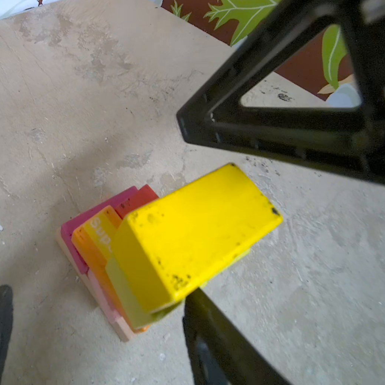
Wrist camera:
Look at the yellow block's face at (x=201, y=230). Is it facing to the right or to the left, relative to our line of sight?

To the right

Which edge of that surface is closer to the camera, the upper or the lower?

The lower edge

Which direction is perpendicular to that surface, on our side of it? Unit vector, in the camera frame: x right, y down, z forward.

(0.44, -0.49, -0.75)

